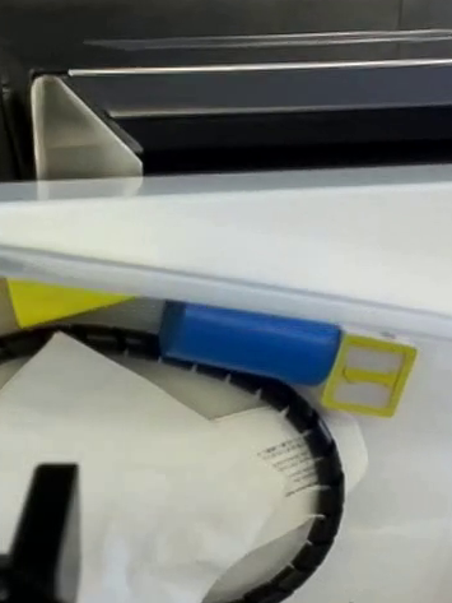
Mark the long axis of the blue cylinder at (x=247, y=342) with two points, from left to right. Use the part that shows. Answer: (x=160, y=325) and (x=336, y=360)
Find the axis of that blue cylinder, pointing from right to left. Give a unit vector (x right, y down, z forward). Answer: x=-0.94, y=-0.20, z=-0.29
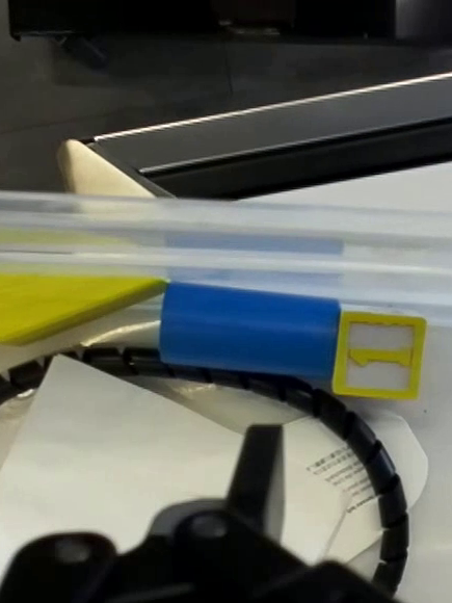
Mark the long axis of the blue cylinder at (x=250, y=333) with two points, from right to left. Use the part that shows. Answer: (x=337, y=342) and (x=160, y=323)
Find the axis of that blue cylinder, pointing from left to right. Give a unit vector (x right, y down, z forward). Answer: x=0.99, y=0.10, z=-0.13
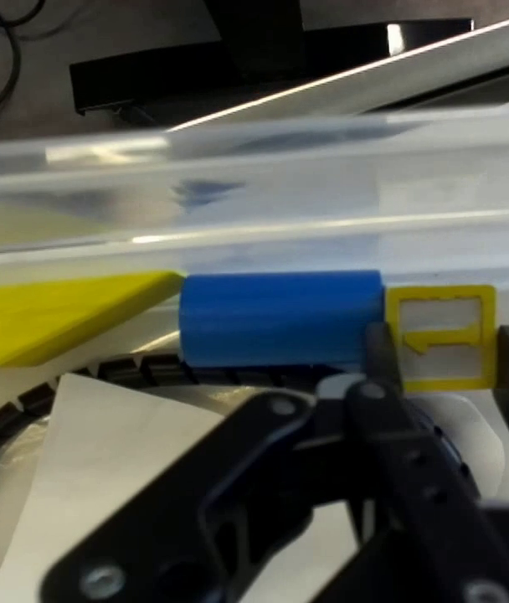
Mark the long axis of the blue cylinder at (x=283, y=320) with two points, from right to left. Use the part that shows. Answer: (x=385, y=316) and (x=179, y=323)
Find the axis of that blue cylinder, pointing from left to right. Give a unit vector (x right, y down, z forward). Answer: x=0.99, y=-0.03, z=-0.17
